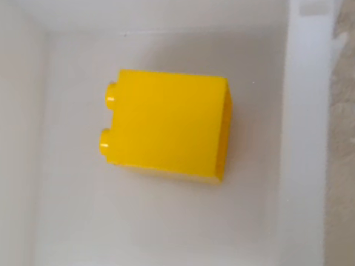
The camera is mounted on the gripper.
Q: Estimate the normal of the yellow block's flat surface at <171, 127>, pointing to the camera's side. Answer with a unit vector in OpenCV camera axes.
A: (-0.18, -0.17, -0.97)
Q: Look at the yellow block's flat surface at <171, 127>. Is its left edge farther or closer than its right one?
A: Farther.
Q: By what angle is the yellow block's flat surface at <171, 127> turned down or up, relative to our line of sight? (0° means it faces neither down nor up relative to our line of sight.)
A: 11 deg up.
